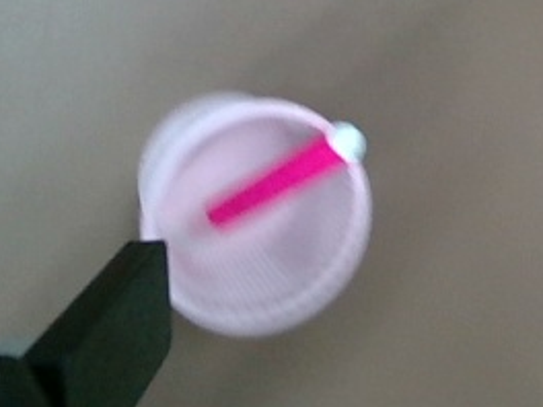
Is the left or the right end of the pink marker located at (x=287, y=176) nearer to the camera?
The right end.

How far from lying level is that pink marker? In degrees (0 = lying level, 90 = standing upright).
48°.

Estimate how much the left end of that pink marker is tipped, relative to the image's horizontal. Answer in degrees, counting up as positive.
-30

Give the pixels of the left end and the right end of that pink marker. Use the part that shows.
(x=209, y=221) and (x=361, y=133)

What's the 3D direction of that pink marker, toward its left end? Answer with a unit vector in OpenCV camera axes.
(-0.65, 0.34, 0.68)

